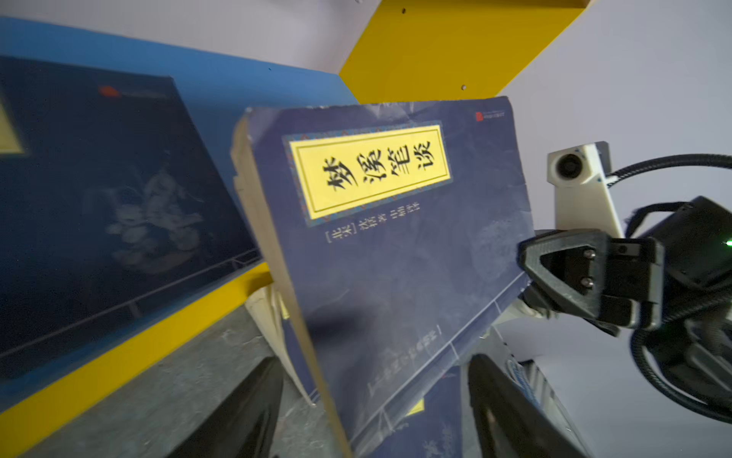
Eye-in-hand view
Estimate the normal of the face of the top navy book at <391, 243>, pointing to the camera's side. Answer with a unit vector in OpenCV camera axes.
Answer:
[0.60, -0.09, -0.80]
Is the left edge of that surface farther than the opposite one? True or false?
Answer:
false
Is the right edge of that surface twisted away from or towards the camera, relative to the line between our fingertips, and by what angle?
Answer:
37° away
